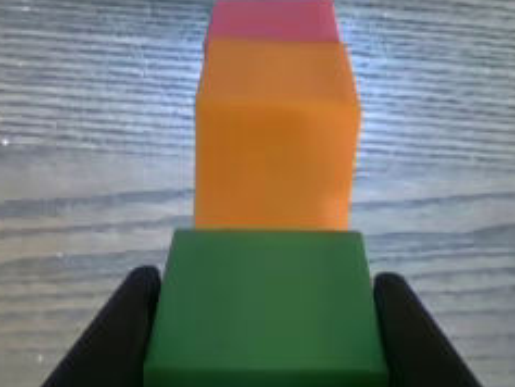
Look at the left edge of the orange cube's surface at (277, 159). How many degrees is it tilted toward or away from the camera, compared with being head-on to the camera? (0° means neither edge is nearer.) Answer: away from the camera by 2°
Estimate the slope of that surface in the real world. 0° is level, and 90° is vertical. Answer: 5°
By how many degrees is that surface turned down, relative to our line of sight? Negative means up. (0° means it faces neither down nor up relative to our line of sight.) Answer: 25
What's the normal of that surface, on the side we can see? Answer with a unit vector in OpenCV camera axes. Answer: x=-0.06, y=0.47, z=-0.88
